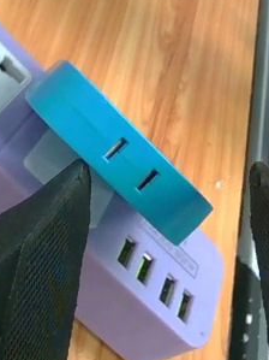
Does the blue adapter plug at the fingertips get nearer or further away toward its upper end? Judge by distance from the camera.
nearer

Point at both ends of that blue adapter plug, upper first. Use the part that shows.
<42, 74> and <193, 231>

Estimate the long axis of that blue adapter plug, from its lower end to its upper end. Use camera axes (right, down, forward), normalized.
[-0.68, -0.69, -0.25]

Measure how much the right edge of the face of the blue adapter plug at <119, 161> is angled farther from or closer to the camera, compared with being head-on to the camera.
farther by 8 degrees

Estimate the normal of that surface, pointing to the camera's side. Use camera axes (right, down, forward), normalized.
[0.17, 0.20, -0.97]

